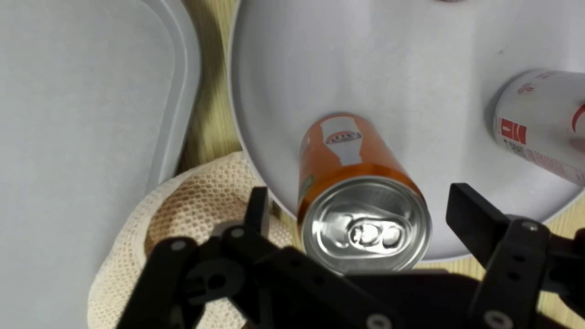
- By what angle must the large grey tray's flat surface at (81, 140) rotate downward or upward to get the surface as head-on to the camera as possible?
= turn it 20 degrees up
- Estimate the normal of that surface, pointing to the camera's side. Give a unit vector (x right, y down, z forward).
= [-0.01, 0.35, -0.94]
